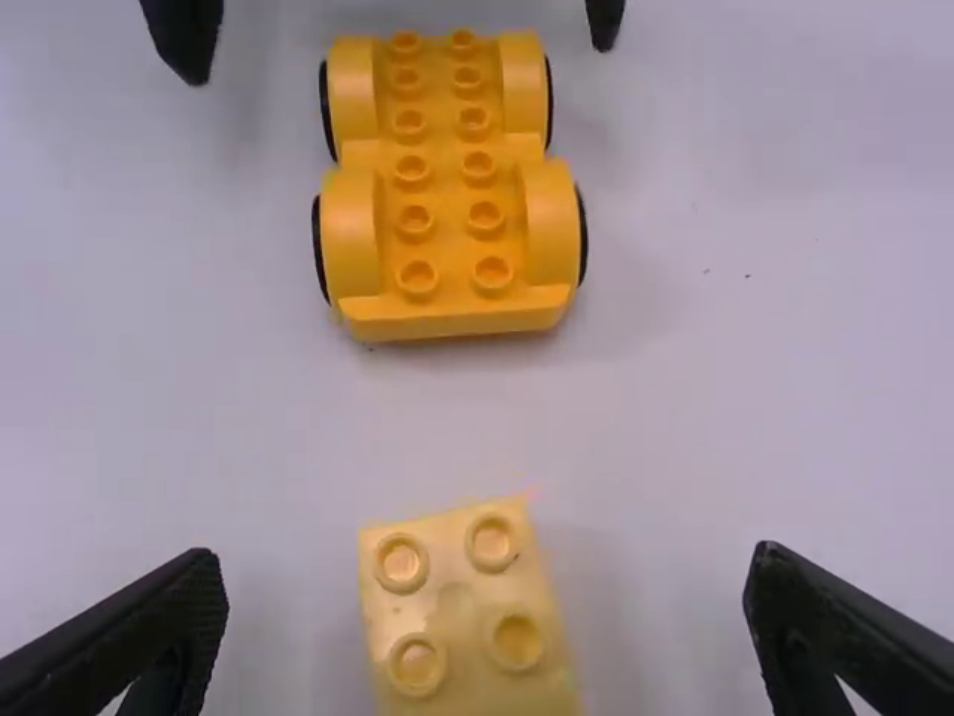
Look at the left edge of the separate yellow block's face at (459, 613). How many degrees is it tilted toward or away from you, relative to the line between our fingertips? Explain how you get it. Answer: Normal (right, down, forward): [0.07, -0.43, -0.90]
Line between the fingertips: [1.00, -0.01, -0.01]
Result: toward by 5°
